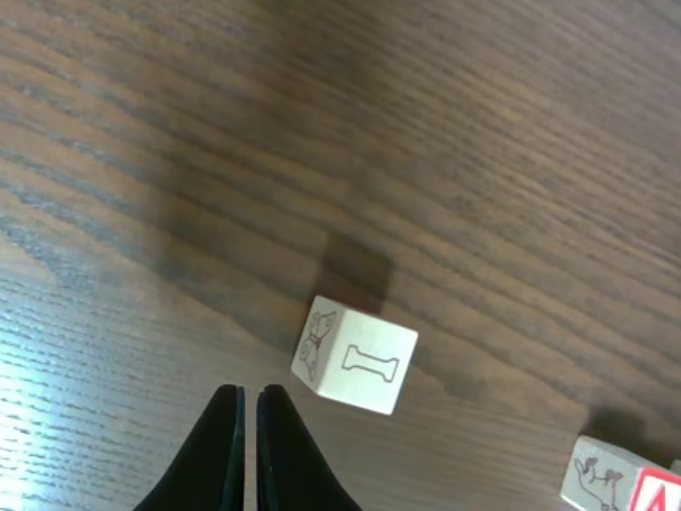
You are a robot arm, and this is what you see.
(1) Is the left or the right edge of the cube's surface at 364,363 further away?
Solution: The right edge.
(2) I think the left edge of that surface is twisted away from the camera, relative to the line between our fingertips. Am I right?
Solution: No.
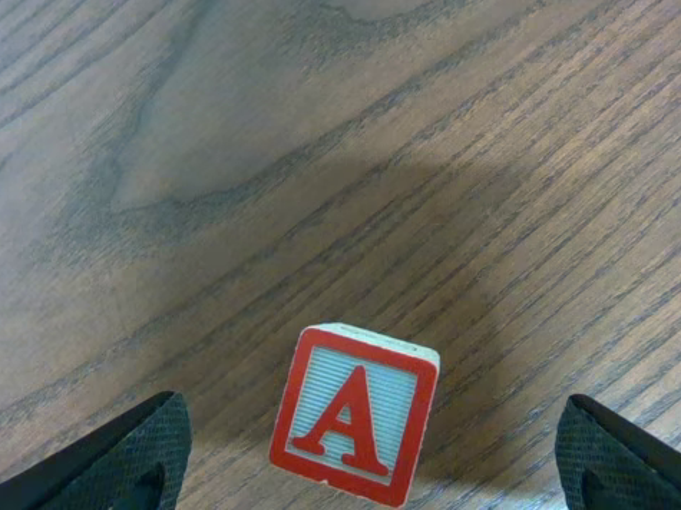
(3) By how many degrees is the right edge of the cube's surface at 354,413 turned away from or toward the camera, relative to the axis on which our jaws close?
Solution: Toward the camera by 6°.
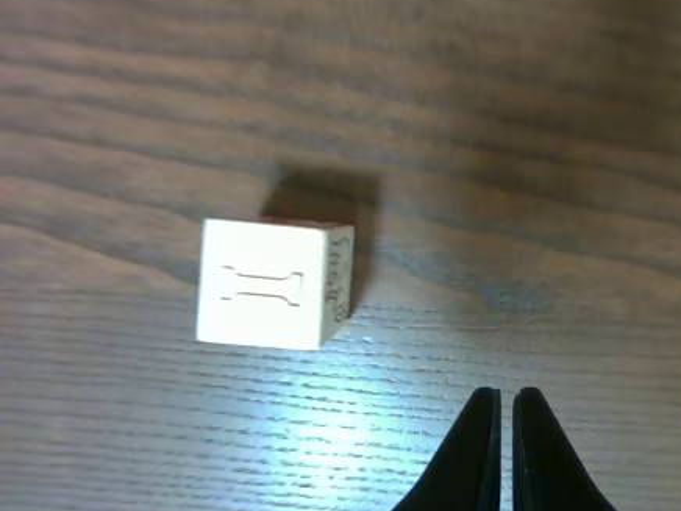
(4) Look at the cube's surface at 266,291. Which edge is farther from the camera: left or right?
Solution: The left edge.
